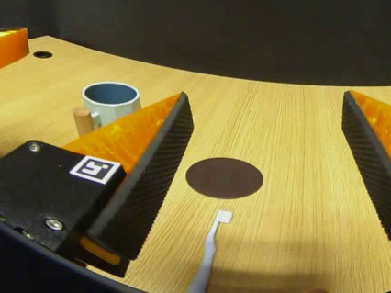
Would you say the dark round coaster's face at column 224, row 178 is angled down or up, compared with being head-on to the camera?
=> up
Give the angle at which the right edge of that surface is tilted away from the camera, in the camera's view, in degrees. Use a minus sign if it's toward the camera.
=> 4
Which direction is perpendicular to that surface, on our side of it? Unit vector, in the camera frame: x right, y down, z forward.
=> [0.03, -0.76, -0.65]
